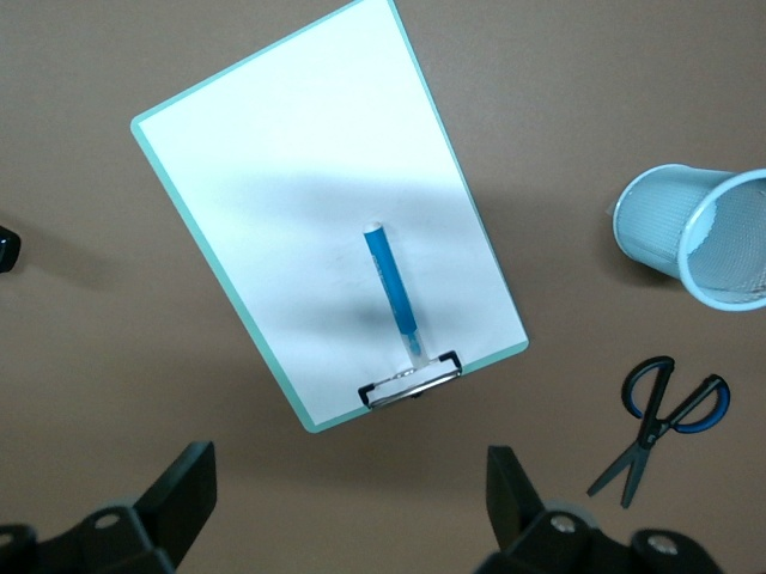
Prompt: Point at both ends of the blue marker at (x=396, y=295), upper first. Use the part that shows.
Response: (x=371, y=223) and (x=421, y=367)

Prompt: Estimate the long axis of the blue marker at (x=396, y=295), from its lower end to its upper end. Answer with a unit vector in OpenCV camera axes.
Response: (-0.32, -0.90, -0.30)

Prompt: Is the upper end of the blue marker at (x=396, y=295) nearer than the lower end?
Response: Yes

